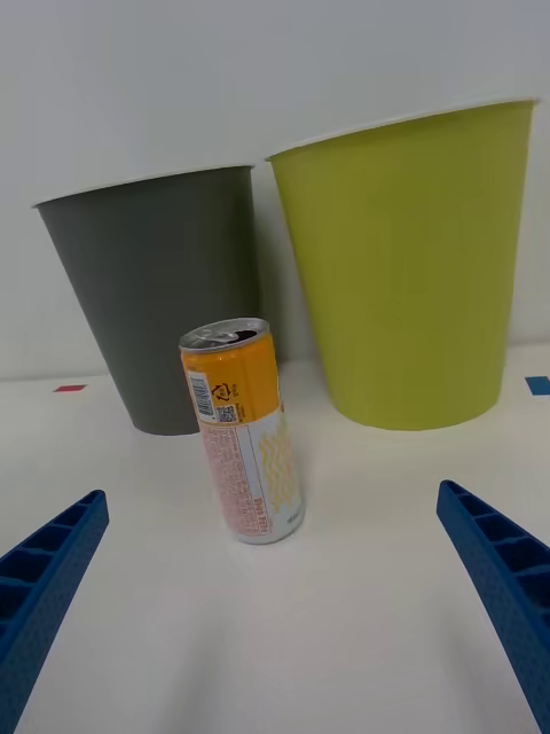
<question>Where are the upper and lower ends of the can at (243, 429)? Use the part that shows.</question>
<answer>(218, 322) and (270, 542)</answer>
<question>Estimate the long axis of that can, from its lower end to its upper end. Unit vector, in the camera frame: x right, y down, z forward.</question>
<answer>(-0.18, -0.92, -0.36)</answer>
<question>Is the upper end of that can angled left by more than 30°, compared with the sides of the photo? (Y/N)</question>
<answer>N</answer>
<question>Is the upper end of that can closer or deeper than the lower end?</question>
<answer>closer</answer>
